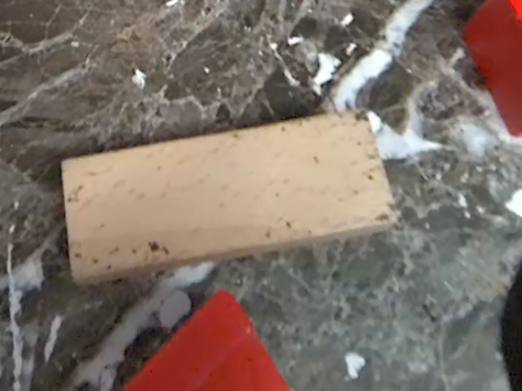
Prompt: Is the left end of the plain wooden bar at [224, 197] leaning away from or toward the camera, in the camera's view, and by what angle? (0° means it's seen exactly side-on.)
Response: Toward by 6°.

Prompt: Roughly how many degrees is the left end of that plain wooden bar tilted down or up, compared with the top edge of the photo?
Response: Down by 11°.

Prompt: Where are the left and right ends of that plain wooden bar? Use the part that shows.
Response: [67, 228] and [384, 166]

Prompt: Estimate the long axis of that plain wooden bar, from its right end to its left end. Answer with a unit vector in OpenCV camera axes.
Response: [-0.97, 0.19, -0.14]

